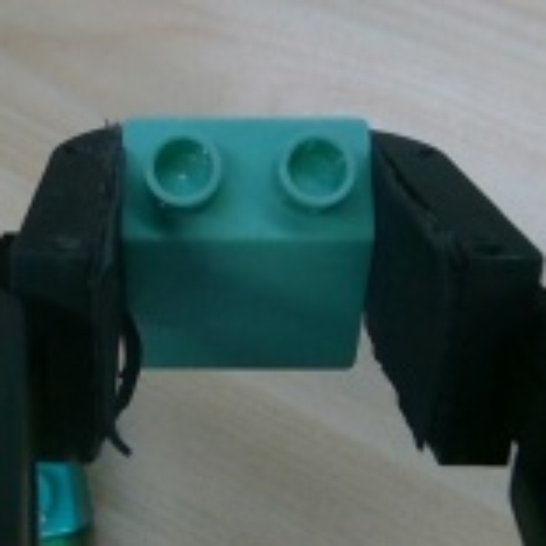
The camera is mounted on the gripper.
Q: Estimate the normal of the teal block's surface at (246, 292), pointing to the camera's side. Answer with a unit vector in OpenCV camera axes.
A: [0.08, 0.66, -0.74]
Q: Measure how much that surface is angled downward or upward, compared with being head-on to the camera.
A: 43° downward
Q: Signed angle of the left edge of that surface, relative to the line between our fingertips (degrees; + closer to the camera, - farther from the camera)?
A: -1
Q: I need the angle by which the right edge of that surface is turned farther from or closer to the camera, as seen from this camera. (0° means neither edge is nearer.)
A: 4° farther from the camera
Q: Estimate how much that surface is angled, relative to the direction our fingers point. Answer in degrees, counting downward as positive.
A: 14
